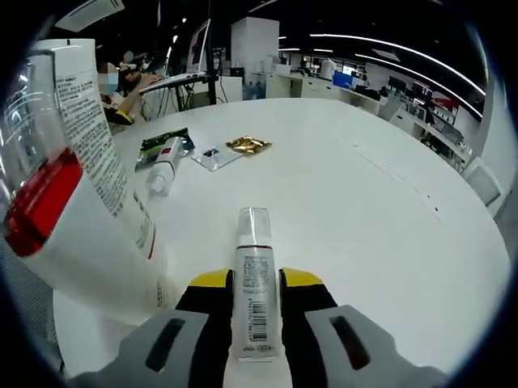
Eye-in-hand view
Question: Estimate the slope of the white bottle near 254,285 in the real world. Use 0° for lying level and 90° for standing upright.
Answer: 1 degree

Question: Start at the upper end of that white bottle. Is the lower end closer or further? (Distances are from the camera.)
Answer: closer

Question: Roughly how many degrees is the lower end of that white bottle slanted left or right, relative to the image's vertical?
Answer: right by 2 degrees

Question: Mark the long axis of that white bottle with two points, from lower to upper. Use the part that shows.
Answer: 257,361 and 252,208

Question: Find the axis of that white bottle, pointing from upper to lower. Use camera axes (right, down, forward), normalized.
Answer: (0.04, 0.69, -0.72)

